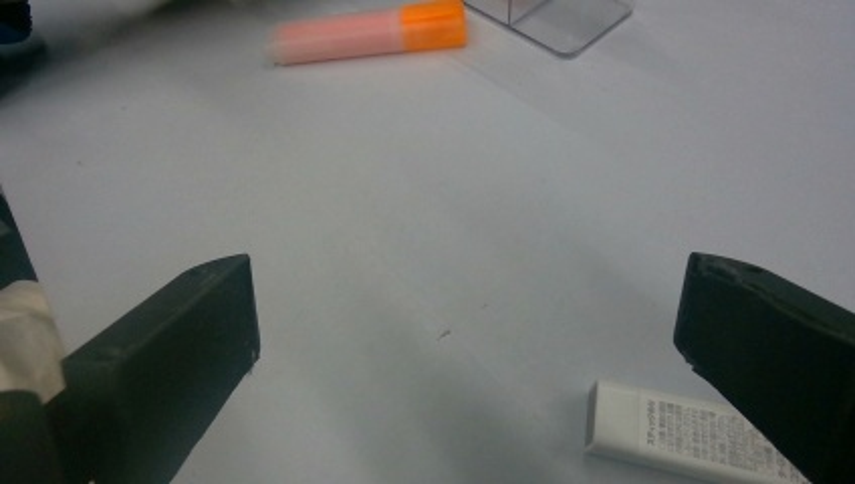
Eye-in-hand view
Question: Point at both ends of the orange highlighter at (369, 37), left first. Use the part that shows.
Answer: (268, 43) and (466, 31)

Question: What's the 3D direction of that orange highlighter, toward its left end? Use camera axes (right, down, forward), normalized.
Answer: x=-0.99, y=0.01, z=0.10

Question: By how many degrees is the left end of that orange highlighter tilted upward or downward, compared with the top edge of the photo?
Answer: Down by 3°.

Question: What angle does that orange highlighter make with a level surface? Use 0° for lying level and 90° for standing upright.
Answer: 2°.

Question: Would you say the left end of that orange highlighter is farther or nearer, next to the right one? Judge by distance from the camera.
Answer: Farther.

